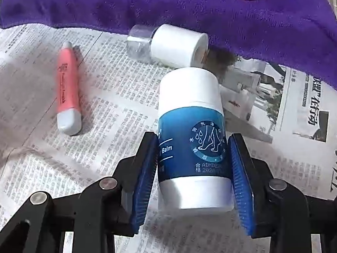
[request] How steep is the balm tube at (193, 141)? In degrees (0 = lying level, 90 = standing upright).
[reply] 3 degrees
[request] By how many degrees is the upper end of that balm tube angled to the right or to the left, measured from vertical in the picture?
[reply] 4 degrees left
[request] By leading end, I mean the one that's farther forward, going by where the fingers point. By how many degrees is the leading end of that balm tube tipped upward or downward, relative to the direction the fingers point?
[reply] 44 degrees up
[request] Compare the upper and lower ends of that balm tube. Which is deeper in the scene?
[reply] upper
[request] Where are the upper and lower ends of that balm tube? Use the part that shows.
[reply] (188, 67) and (198, 215)
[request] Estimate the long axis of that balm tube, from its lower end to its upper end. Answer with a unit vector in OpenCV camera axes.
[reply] (-0.01, -0.94, 0.34)
